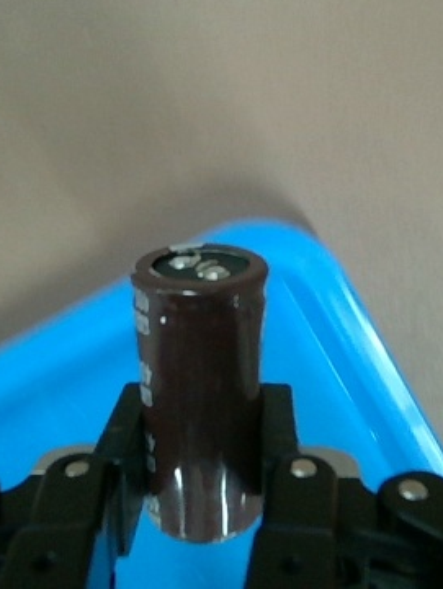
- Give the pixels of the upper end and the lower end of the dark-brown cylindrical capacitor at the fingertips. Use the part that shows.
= (201,246) and (203,542)
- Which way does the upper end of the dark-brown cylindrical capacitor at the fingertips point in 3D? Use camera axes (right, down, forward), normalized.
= x=0.00, y=-0.92, z=-0.39
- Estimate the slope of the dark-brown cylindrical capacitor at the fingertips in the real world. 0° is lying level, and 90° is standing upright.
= 7 degrees
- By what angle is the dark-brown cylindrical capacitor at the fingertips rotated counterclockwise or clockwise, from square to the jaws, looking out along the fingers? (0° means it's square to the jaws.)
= 2 degrees CW
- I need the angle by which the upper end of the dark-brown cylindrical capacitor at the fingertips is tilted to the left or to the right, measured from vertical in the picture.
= 0 degrees
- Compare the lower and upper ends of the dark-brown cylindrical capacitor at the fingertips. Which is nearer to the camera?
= Upper
